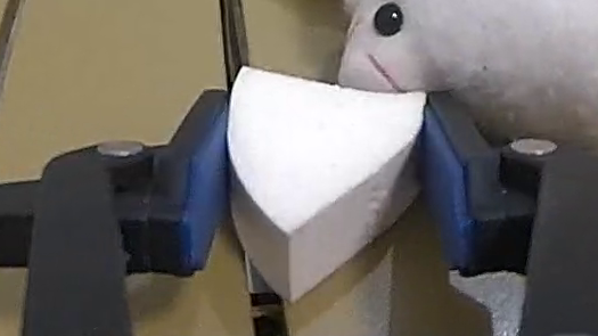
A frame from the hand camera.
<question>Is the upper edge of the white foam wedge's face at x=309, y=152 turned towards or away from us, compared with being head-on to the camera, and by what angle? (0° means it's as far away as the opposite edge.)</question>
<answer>away from us by 38 deg</answer>
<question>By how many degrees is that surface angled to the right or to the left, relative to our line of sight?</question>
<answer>to the right by 2 deg</answer>
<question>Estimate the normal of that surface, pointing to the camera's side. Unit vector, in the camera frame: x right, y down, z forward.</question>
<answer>(0.01, -0.61, -0.79)</answer>
